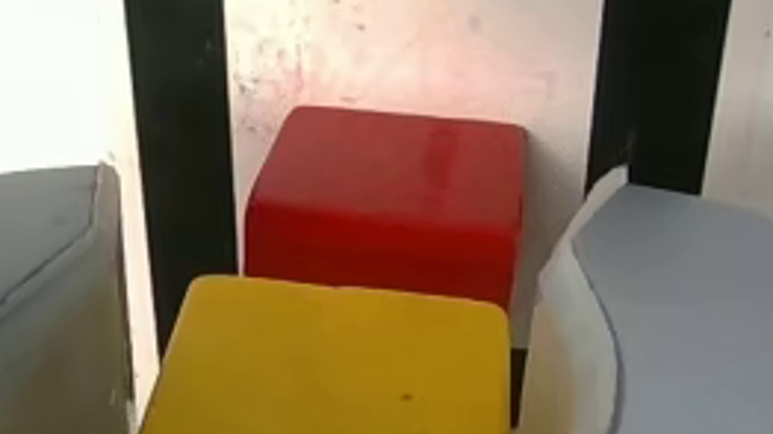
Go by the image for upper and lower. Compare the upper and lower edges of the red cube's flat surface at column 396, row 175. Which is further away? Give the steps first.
Normal (right, down, forward): [0.10, -0.88, -0.46]
Result: the upper edge
